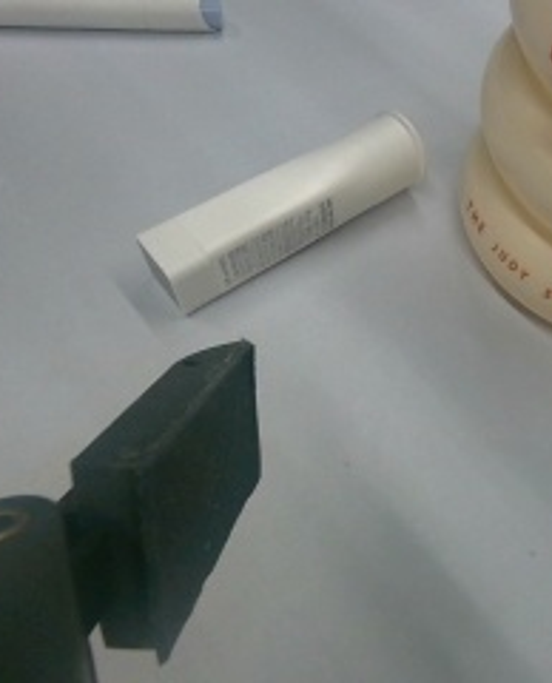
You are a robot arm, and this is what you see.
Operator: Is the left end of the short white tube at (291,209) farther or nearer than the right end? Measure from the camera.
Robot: nearer
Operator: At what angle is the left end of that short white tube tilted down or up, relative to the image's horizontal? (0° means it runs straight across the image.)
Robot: 27 degrees down
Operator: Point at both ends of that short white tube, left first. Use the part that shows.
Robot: (157,278) and (420,143)
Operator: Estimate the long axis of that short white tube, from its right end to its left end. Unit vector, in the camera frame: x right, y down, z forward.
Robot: [-0.84, 0.51, -0.19]
